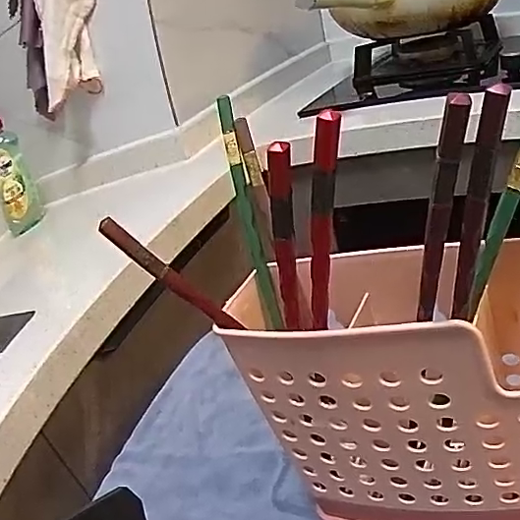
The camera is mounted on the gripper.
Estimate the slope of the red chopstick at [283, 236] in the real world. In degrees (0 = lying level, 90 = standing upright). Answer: 71 degrees
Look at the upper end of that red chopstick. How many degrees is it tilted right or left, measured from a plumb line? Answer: right by 11 degrees
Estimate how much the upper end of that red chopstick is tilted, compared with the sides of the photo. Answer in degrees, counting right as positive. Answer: -5
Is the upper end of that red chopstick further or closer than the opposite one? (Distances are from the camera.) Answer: closer
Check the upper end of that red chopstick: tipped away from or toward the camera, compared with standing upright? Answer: toward
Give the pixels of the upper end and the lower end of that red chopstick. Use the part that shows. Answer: [277, 141] and [294, 330]
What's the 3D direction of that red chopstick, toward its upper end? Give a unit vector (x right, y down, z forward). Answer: (-0.14, -0.77, -0.62)
